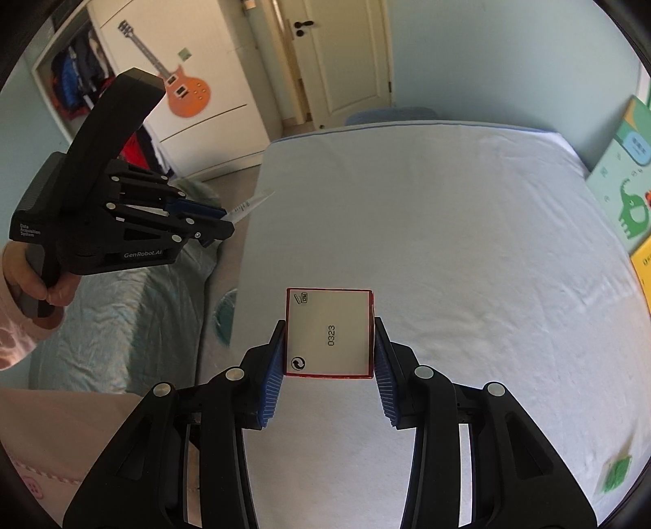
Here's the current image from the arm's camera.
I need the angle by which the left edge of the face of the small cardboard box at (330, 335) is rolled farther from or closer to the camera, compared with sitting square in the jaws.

3° farther

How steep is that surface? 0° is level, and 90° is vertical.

20°

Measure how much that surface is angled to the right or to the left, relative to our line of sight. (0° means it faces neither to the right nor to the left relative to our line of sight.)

2° left

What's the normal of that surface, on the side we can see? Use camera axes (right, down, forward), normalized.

[-0.06, -0.21, -0.98]

